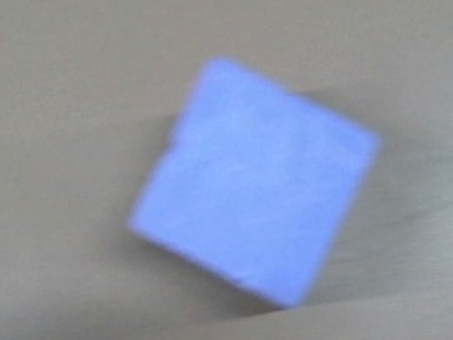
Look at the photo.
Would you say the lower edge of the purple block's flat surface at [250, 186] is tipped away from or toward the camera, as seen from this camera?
toward the camera
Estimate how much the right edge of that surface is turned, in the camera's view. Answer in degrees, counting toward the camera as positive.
5
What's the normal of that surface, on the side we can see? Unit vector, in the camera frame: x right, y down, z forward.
[-0.11, -0.17, -0.98]
